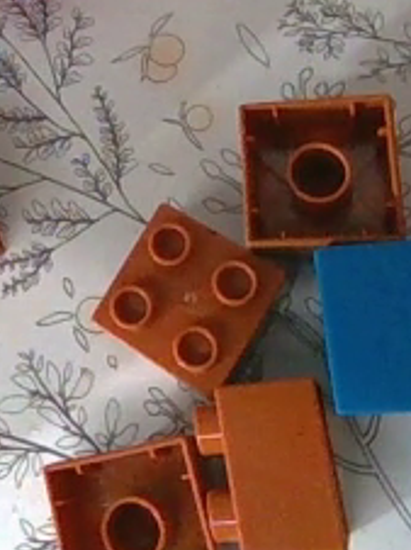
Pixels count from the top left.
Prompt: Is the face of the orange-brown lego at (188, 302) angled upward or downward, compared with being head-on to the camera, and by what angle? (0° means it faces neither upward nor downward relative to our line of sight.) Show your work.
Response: Normal (right, down, forward): [-0.16, -0.17, -0.97]
Result: Up by 9 deg

